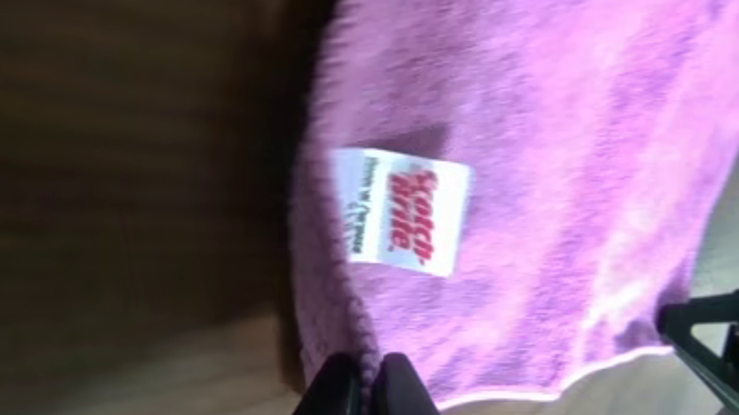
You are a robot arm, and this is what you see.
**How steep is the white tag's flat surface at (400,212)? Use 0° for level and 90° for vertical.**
2 degrees.

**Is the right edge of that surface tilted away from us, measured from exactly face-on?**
Yes.

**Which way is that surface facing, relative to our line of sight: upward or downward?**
Down.

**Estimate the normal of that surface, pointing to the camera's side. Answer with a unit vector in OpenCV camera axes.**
(0.69, 0.36, -0.63)

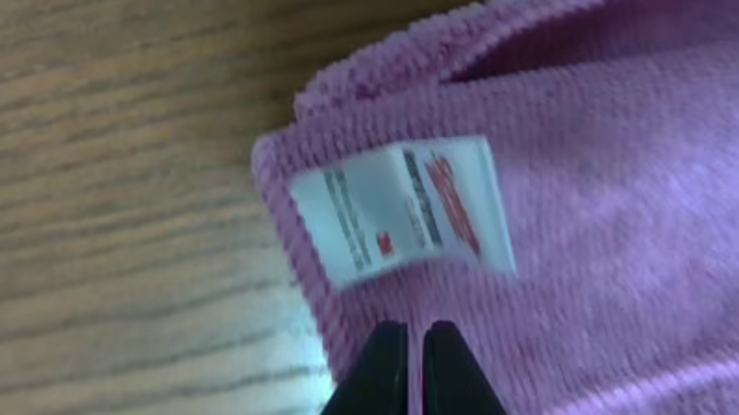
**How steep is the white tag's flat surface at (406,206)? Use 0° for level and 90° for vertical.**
7 degrees.

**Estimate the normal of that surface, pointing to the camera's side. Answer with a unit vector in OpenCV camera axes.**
(0.02, 0.31, -0.95)

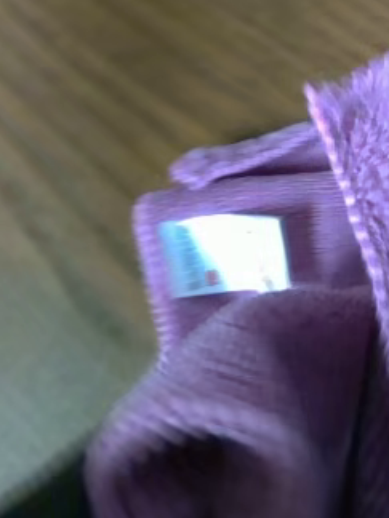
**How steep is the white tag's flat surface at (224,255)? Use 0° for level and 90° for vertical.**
6 degrees.

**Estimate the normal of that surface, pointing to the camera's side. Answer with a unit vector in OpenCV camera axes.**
(-0.43, 0.00, -0.90)

